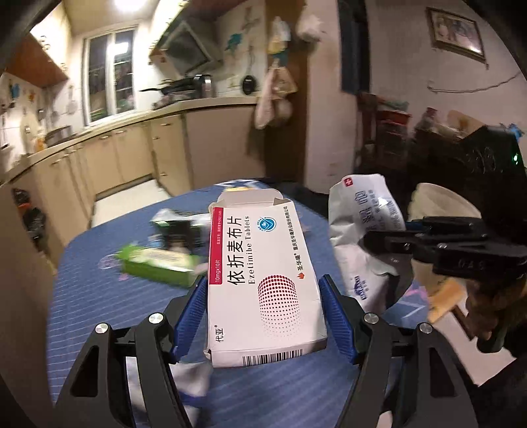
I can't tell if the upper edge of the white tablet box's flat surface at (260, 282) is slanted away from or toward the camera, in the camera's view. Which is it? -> Away.
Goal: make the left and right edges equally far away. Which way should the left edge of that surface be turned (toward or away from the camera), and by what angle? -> Turn it away from the camera by 3 deg.
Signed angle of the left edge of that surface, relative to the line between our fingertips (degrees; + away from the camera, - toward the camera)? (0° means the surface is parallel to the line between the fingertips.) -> -3
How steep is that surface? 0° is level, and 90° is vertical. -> 16 deg.
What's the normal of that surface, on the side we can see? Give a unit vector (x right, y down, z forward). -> (0.06, -0.69, -0.72)
